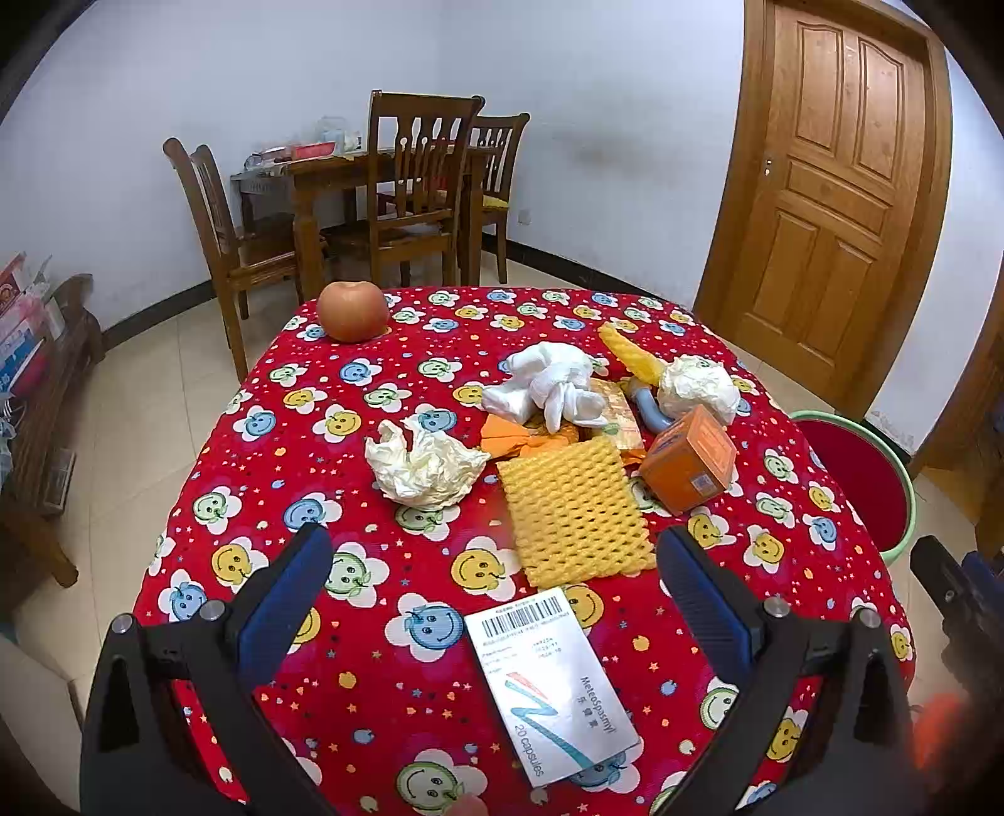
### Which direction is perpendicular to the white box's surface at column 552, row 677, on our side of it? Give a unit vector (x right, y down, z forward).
[0.03, -0.77, -0.64]

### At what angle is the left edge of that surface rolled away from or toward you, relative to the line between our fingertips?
1 deg toward me

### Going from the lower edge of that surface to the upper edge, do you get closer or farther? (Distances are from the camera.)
farther

